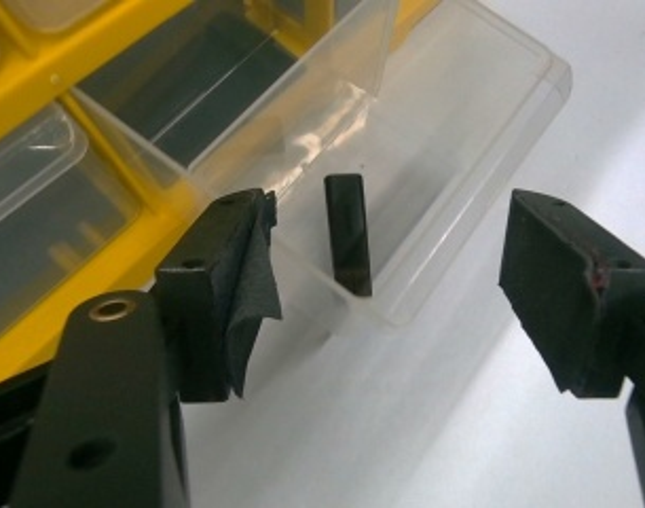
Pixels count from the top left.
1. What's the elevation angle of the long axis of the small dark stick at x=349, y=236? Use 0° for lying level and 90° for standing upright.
5 deg
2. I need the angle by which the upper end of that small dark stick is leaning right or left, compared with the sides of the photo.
6 deg left
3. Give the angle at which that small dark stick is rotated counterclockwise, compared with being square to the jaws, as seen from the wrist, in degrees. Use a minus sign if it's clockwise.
8
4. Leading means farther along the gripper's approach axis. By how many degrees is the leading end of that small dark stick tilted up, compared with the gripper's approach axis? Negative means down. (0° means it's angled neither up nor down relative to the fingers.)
58
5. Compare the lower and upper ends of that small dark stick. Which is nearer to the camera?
lower
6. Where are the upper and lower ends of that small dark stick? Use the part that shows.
x=342, y=174 and x=356, y=297
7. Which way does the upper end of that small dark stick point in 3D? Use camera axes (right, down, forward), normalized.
x=-0.09, y=-0.96, z=0.26
